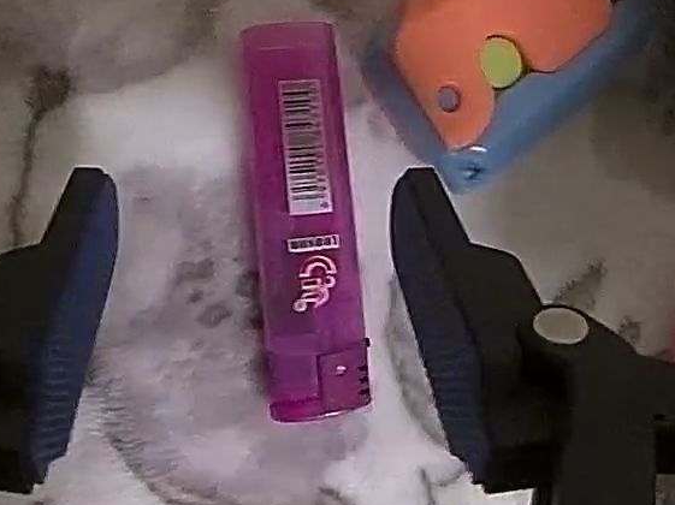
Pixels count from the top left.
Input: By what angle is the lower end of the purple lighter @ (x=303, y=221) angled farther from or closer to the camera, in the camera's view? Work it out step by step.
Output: Ends: lower (x=319, y=419); upper (x=286, y=22)
Axis, upper to lower (right, down, forward): (0.09, 0.99, 0.11)
Result: 4° farther.
